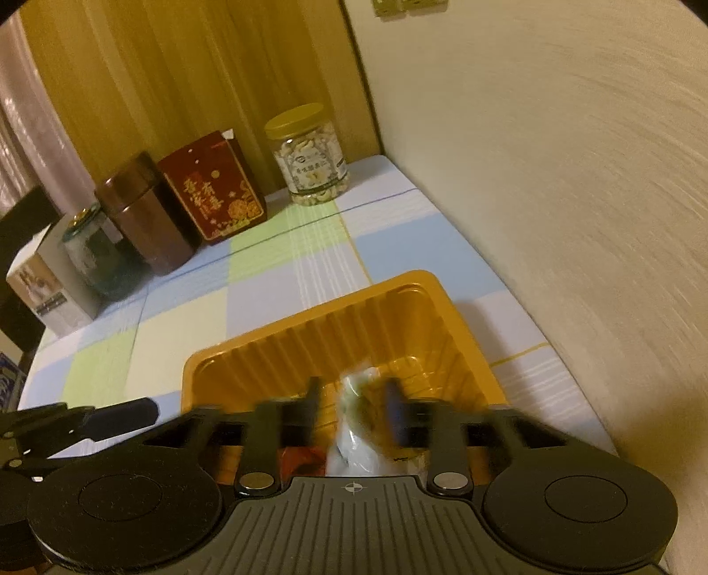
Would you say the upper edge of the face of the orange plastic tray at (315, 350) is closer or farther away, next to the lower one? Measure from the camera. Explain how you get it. Normal (right, down, forward): [0.16, 0.43, -0.89]
Result: Closer.
